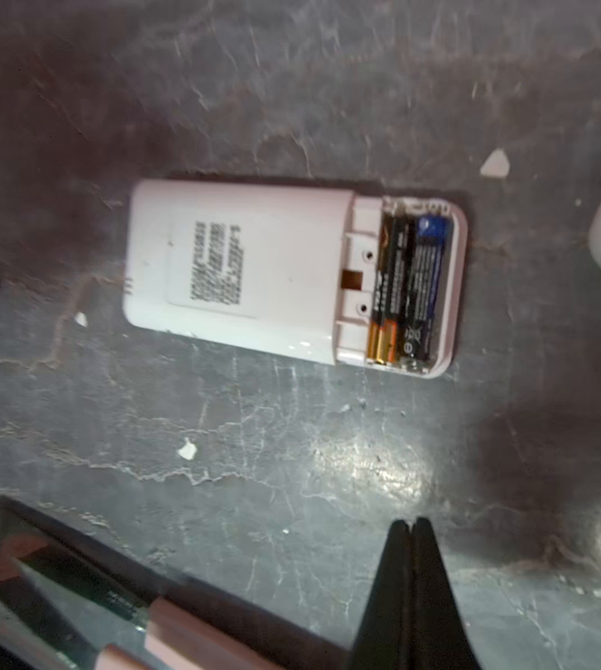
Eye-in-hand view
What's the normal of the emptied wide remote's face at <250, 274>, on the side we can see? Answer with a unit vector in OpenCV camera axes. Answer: x=-0.52, y=0.03, z=-0.85
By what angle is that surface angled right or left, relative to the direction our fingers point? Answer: 18° left
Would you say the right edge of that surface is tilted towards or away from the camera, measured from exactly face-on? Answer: Towards
